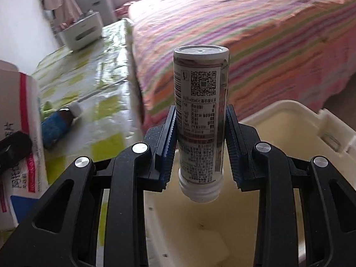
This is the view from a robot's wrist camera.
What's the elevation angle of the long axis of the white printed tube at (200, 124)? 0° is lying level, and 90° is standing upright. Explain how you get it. Ends: upper (199, 45); lower (201, 202)
Axis, lower to upper (right, down, forward): x=-0.06, y=-0.83, z=-0.56
Up: x=-0.30, y=-0.62, z=-0.73
Result: 69°
